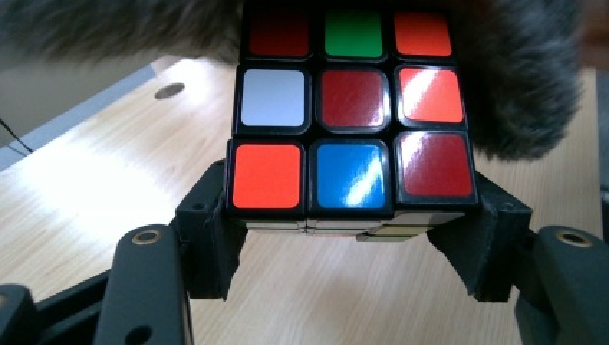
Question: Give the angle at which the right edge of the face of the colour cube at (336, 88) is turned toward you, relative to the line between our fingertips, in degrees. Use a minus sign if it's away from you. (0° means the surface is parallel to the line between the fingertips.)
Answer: -1

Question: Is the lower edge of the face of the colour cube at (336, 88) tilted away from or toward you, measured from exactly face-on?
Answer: toward

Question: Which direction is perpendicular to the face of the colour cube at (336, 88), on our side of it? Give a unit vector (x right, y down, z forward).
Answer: (0.02, -0.21, -0.98)

